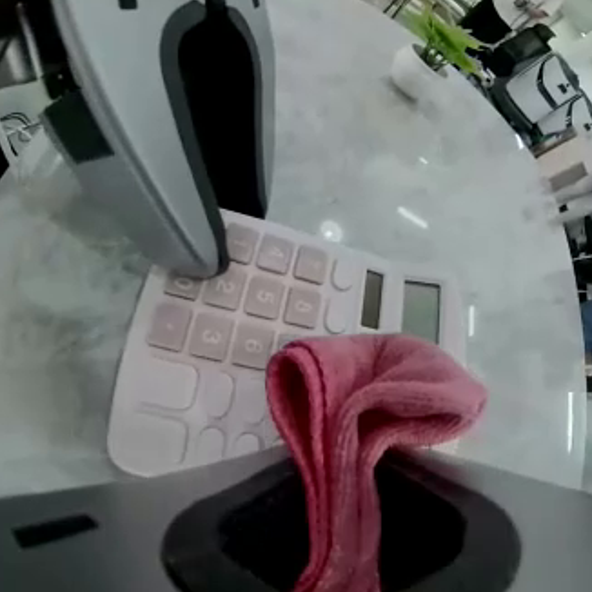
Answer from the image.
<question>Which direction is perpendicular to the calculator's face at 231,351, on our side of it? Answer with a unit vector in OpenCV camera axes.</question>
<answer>[0.19, -0.29, -0.94]</answer>
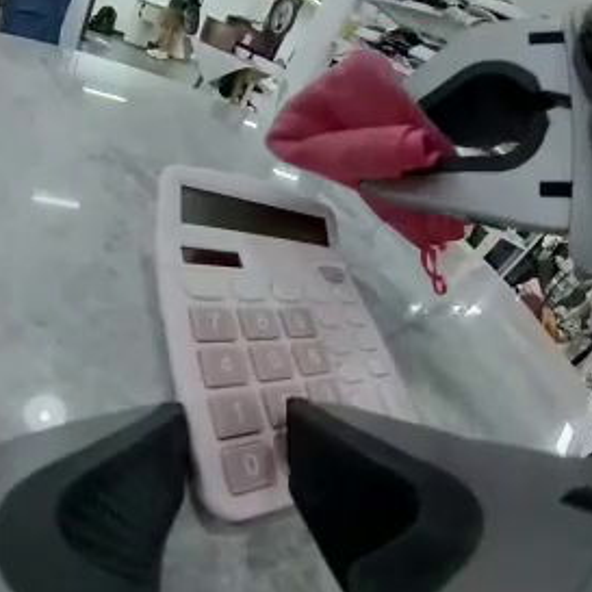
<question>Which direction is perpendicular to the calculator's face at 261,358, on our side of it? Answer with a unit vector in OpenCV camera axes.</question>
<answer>[0.57, -0.52, -0.63]</answer>
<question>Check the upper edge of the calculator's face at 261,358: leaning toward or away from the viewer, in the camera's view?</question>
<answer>Away.</answer>
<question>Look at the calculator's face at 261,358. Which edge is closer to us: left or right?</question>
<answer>Left.</answer>
